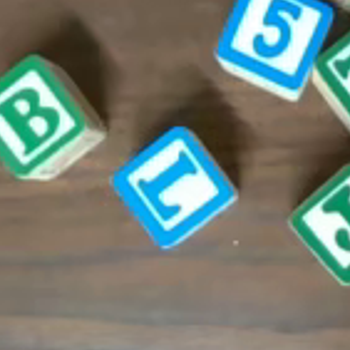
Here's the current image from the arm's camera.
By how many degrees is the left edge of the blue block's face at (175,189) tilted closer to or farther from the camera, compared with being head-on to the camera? Farther from the camera by 9 degrees.
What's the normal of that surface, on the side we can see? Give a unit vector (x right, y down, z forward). (-0.16, -0.01, -0.99)
